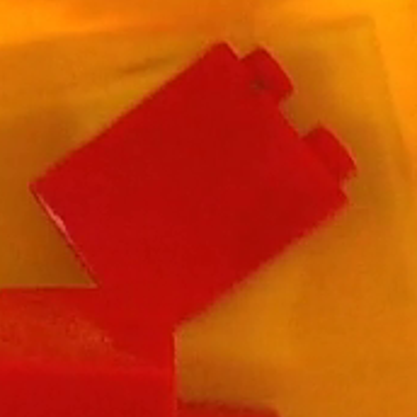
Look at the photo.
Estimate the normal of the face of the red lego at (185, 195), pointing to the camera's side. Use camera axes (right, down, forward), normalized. (-0.02, 0.00, -1.00)
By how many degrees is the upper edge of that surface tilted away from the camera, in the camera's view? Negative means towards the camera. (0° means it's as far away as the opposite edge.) 1
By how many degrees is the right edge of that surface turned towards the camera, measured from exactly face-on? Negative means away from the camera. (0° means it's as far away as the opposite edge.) 3
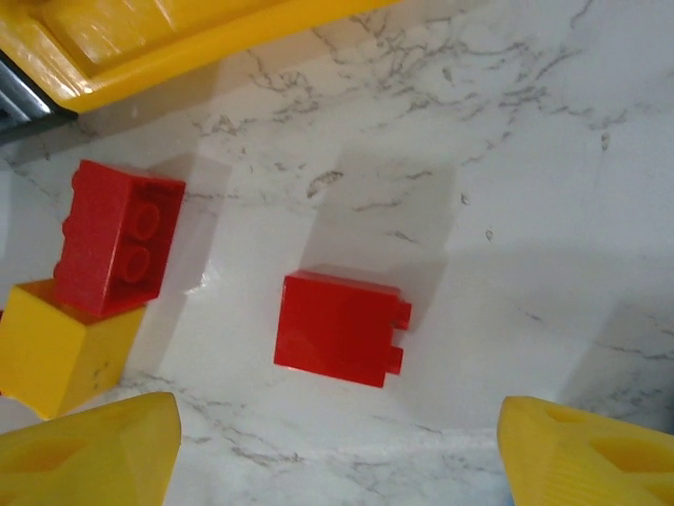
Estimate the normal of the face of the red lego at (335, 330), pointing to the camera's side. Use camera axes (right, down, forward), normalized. (-0.19, 0.08, -0.98)
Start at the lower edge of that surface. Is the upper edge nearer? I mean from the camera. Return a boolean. true
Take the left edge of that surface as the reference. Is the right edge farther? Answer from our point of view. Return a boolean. false
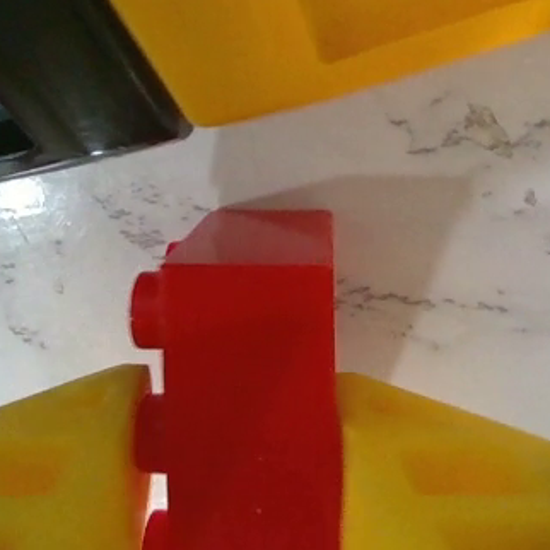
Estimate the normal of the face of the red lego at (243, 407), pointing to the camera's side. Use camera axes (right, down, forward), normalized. (-0.05, 0.21, -0.98)
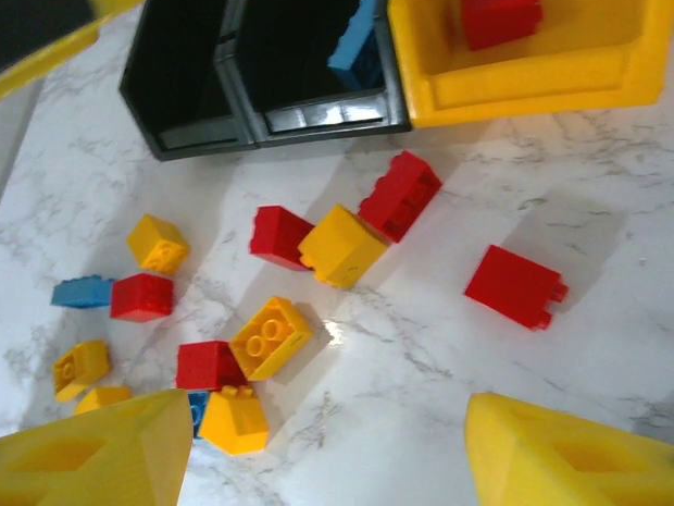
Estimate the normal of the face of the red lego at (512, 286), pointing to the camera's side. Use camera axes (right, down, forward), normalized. (-0.48, -0.26, -0.84)
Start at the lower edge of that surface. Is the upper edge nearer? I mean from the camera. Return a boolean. false
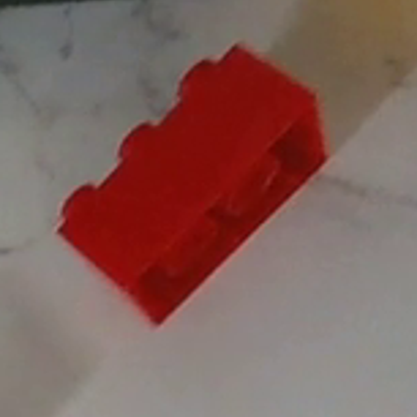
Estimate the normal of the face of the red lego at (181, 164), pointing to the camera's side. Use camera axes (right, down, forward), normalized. (-0.17, -0.33, -0.93)
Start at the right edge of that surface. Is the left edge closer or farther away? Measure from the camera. farther away
